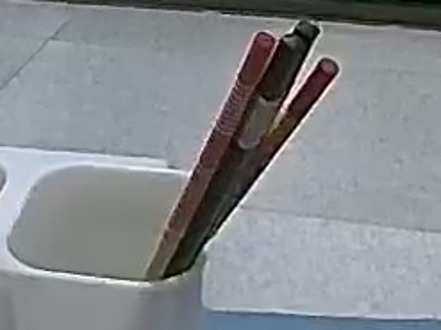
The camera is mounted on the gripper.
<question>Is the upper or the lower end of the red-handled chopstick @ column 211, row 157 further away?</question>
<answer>Lower</answer>
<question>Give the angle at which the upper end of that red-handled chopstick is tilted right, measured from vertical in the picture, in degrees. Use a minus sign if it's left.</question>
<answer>26</answer>
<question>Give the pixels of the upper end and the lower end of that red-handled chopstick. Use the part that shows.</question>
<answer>column 270, row 33 and column 149, row 278</answer>
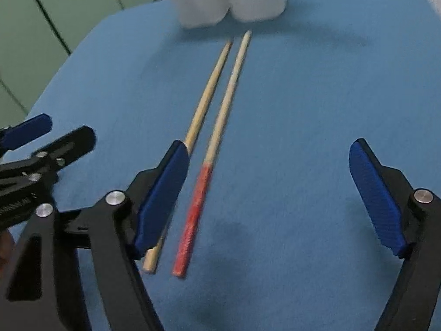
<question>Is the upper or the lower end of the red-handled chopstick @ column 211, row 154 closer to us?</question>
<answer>Lower</answer>
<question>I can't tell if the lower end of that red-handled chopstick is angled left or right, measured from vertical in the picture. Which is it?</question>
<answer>Left</answer>
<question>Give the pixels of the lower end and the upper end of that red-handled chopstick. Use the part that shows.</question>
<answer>column 178, row 277 and column 249, row 30</answer>
